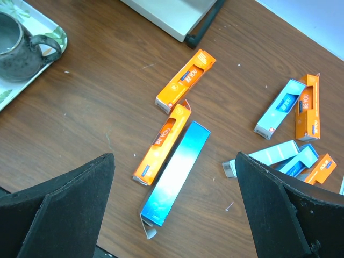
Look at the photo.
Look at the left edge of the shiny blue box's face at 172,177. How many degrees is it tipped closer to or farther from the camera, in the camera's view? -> Closer by 13°
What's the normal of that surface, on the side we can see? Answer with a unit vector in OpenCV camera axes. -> (0.21, -0.27, -0.94)
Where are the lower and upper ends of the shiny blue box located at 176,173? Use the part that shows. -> 148,224 and 201,125
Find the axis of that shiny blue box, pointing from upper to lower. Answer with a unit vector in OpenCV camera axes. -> (-0.48, 0.81, -0.34)
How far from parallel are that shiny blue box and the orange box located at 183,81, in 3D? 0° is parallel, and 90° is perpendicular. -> 8°
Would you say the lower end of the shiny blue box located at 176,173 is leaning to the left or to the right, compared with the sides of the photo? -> Left
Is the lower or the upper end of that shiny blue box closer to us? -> Lower
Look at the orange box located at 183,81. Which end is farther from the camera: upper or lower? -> Upper
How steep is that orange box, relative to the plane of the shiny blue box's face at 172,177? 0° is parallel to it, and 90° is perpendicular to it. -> 3°
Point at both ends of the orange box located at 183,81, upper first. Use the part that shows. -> 208,53 and 159,108
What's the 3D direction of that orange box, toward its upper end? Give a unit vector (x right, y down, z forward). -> (0.57, -0.72, 0.40)
